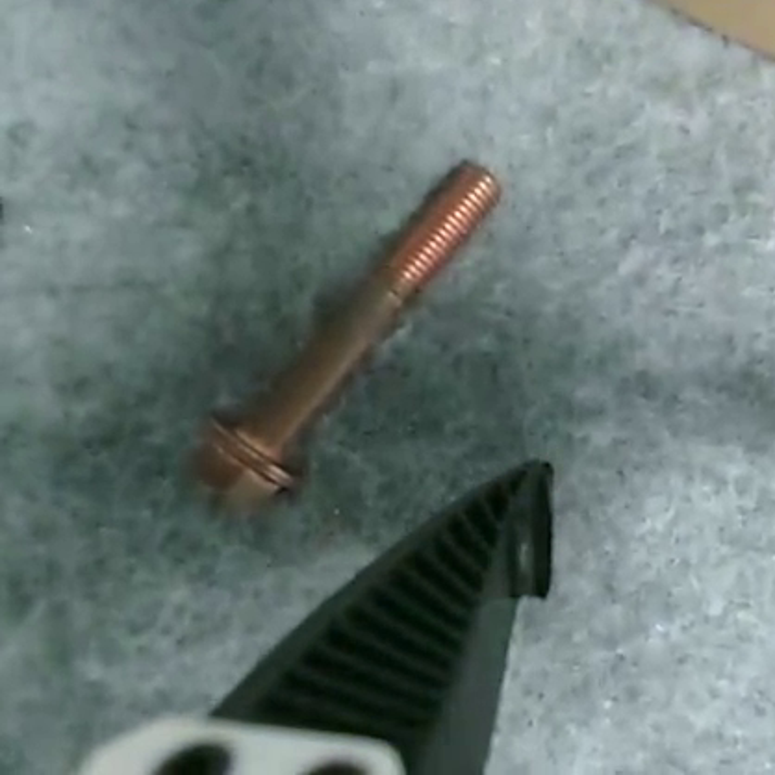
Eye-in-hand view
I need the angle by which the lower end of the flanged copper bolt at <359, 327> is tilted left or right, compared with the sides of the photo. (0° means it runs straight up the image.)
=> Left by 39 degrees
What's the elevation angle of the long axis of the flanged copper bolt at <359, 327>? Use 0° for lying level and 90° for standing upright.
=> 4 degrees
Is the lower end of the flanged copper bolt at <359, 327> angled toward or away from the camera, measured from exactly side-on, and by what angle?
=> Toward by 5 degrees
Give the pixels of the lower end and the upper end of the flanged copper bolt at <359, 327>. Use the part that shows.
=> <218, 499> and <487, 170>
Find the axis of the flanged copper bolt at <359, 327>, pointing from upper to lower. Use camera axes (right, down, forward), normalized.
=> [-0.60, 0.80, -0.05]
